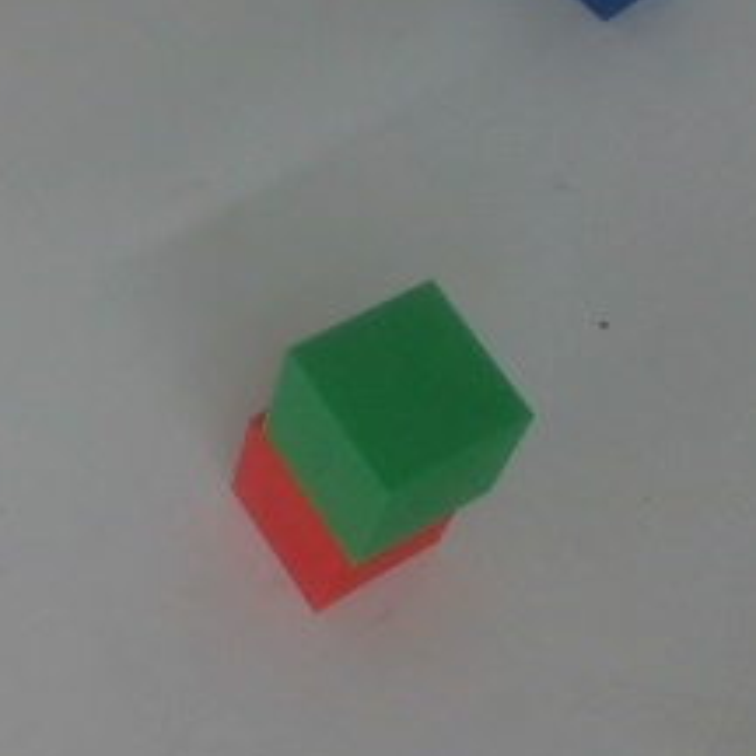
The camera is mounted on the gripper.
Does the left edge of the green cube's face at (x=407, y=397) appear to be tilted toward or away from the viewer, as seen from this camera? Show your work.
Normal (right, down, forward): x=0.15, y=-0.41, z=-0.90
Result: toward the viewer
